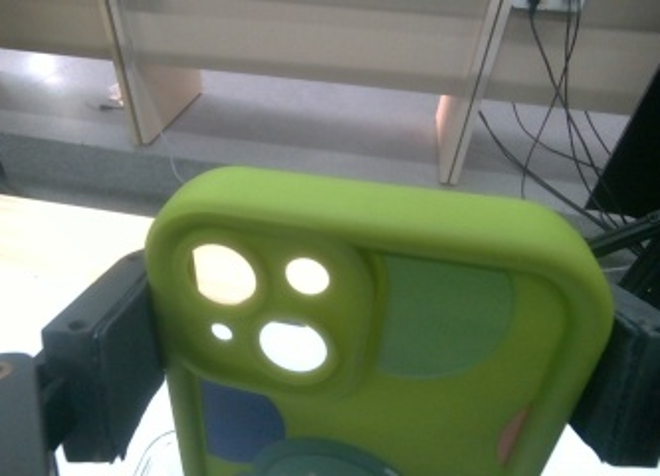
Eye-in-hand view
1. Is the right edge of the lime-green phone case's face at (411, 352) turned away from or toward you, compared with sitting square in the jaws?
toward me
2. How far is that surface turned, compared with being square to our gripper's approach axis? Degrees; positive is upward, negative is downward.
-5
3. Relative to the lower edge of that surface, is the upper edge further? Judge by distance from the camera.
nope
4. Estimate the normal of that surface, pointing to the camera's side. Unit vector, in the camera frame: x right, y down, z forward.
x=-0.13, y=0.39, z=-0.91
